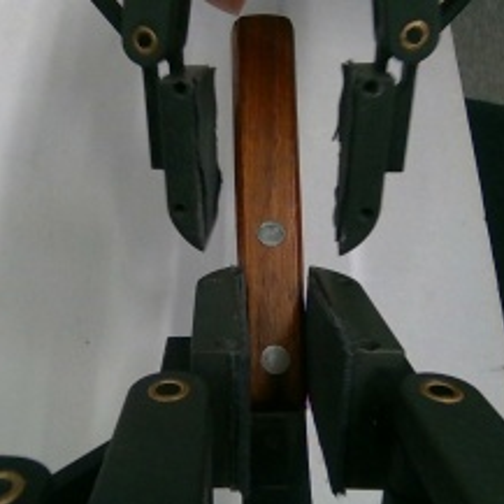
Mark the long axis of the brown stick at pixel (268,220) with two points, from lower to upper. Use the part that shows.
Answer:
(278,410) and (257,16)
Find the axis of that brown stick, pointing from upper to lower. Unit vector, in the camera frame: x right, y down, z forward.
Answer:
x=0.04, y=0.97, z=-0.23
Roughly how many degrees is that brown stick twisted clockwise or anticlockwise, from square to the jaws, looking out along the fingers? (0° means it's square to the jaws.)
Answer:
anticlockwise by 2 degrees
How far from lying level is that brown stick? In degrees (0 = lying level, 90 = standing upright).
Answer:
9 degrees
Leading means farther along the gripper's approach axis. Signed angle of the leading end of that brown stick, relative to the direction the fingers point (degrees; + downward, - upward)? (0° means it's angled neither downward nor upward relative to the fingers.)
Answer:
-62
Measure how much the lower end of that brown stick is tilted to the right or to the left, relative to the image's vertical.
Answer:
right by 3 degrees
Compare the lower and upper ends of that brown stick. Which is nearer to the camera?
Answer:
lower
